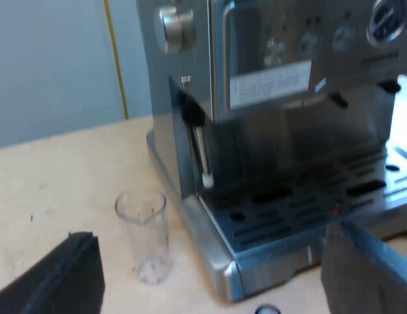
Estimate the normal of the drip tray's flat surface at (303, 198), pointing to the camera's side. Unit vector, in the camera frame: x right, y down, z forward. [-0.05, -0.81, -0.59]
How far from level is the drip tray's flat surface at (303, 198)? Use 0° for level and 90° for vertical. 1 deg
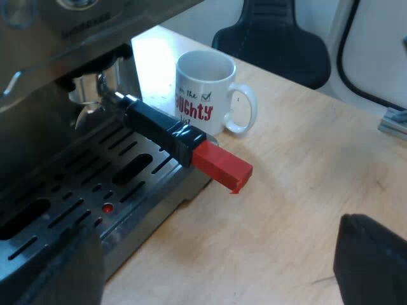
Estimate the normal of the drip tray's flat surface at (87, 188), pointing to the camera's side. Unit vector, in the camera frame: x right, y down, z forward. [0.07, -0.72, -0.69]
